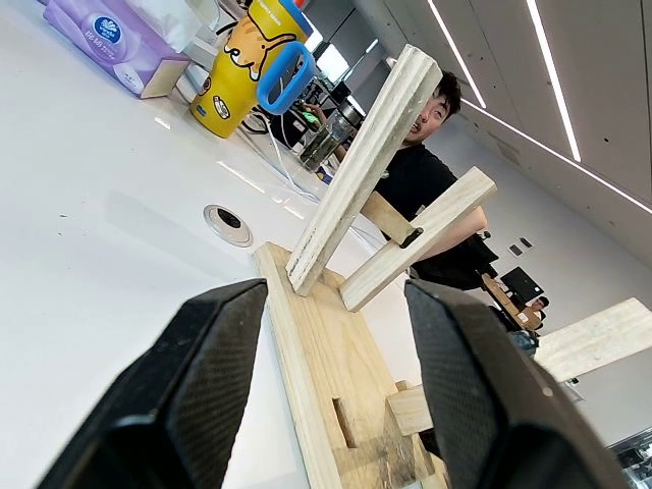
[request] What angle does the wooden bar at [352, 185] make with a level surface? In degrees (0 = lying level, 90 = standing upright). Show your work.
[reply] Ends: upper [429, 56]; lower [290, 289]
Axis, lower to upper (right, down, forward): x=0.52, y=-0.85, z=-0.14
Up: x=0.69, y=-0.65, z=-0.32
Result: 72°.
